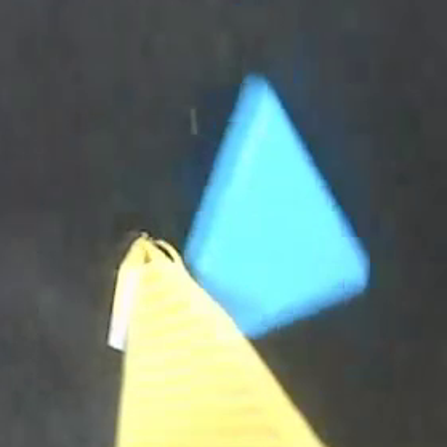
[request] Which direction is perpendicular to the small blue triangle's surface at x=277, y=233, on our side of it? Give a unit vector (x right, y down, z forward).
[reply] [0.28, 0.40, -0.87]
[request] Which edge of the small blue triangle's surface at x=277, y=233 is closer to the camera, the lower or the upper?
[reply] Upper
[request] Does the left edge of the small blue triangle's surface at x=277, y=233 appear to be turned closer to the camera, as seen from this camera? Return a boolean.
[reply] True
